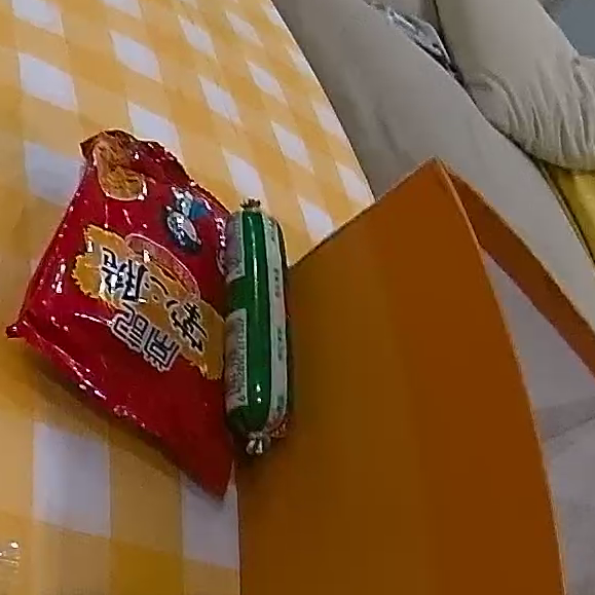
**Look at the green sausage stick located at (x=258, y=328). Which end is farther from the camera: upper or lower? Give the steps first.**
Ends: upper (x=251, y=200); lower (x=257, y=457)
Axis, lower to upper (right, down, forward): (-0.02, -0.83, 0.56)
Result: Upper.

